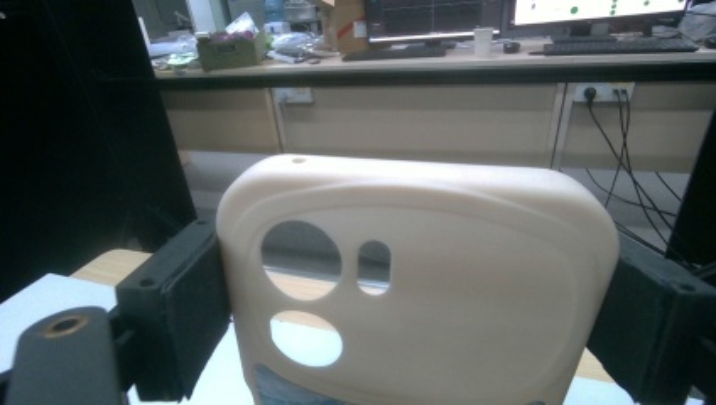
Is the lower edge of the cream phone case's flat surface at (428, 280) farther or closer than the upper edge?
Farther.

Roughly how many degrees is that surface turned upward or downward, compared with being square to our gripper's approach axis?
Down by 1°.

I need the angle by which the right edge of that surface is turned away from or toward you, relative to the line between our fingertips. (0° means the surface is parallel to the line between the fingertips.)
Toward by 10°.

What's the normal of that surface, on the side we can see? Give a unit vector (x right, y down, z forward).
[-0.16, 0.32, -0.93]

